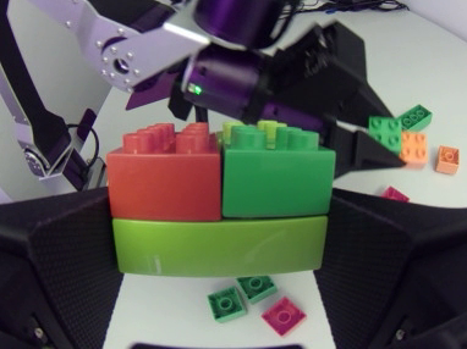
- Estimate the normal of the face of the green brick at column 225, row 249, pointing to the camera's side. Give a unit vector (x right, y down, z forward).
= x=0.08, y=0.29, z=-0.95
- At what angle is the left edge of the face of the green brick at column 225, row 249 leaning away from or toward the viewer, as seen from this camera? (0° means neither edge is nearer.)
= Toward by 3°.
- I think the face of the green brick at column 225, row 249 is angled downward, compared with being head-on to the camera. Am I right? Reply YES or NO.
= YES
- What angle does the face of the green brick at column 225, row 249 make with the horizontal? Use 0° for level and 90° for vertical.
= 61°.
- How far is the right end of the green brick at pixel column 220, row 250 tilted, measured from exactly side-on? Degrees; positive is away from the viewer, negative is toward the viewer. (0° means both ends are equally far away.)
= 1
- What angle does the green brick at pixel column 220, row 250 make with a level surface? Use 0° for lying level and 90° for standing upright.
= 17°.
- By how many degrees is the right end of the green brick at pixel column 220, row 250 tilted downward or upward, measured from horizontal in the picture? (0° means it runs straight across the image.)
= Up by 1°.
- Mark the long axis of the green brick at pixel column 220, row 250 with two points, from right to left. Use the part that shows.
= column 329, row 241 and column 112, row 246
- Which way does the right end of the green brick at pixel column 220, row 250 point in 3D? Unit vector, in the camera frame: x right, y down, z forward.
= x=1.00, y=-0.02, z=0.07
